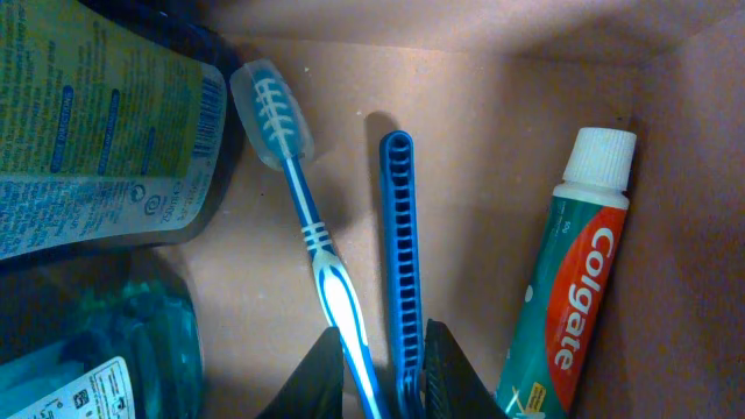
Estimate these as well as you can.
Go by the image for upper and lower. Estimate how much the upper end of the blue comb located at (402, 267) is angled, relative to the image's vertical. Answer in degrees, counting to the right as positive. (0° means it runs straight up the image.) -3
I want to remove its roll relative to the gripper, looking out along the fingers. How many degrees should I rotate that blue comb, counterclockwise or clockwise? Turn it clockwise by 4°.
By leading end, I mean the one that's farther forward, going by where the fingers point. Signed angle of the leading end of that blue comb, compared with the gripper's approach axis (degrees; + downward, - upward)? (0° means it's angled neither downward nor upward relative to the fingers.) -71
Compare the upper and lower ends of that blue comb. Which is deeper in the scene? The lower end.
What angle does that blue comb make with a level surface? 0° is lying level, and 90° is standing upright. 2°.
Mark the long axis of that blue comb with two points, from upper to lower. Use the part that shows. (394, 131) and (411, 418)
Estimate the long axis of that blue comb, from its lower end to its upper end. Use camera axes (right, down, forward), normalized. (-0.07, -0.99, -0.10)
